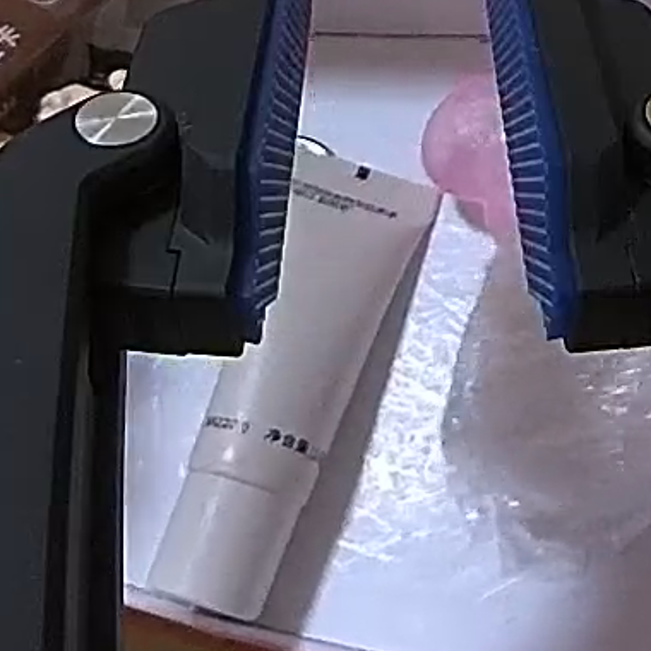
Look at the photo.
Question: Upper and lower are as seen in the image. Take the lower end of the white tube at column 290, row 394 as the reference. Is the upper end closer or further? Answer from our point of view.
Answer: further

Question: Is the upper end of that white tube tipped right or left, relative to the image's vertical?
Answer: right

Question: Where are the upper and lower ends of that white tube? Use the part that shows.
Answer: column 394, row 171 and column 179, row 607

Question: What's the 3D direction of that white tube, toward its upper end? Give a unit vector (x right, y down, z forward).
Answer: (0.39, -0.87, 0.30)

